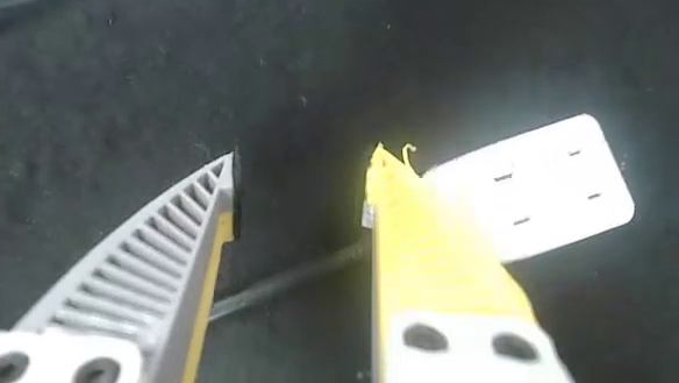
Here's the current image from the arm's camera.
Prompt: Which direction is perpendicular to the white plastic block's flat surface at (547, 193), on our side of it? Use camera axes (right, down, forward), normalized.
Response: [0.10, -0.05, -0.99]

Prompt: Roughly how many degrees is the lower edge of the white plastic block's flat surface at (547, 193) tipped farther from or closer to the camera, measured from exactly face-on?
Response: 4° closer

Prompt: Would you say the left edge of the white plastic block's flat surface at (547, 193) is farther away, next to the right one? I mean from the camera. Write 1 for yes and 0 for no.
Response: 0

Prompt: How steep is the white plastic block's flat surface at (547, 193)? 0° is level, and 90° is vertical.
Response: 3°

